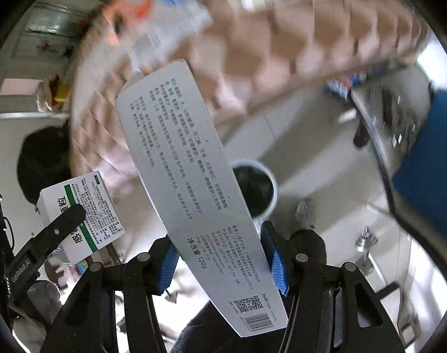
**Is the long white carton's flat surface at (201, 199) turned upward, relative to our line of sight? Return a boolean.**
False

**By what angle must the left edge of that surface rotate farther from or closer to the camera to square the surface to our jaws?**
Turn it 2 degrees closer to the camera.

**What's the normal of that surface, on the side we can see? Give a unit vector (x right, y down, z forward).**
[-0.02, 0.14, -0.99]

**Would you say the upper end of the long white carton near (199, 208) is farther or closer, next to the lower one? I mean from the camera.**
Closer.

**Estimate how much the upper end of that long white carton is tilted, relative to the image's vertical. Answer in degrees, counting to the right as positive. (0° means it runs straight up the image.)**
-25

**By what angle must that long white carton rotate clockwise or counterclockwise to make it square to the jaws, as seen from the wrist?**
Turn it 23 degrees CW.

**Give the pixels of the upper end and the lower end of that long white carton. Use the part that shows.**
(145, 72) and (268, 335)

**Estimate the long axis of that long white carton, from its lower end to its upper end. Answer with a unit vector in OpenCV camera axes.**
[-0.38, -0.92, -0.12]

